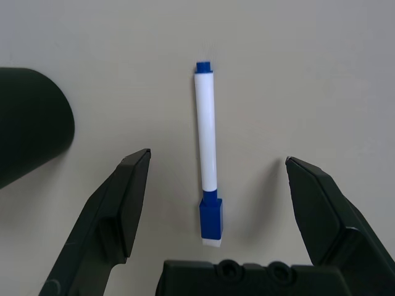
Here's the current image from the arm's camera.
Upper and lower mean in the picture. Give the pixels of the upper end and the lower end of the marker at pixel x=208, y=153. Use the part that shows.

x=203, y=61 and x=212, y=247

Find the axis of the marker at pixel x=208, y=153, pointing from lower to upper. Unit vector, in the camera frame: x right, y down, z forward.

[-0.06, -0.96, -0.28]

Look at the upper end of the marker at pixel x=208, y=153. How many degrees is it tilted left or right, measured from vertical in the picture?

Left by 3 degrees.

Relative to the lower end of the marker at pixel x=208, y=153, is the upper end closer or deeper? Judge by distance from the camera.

Closer.

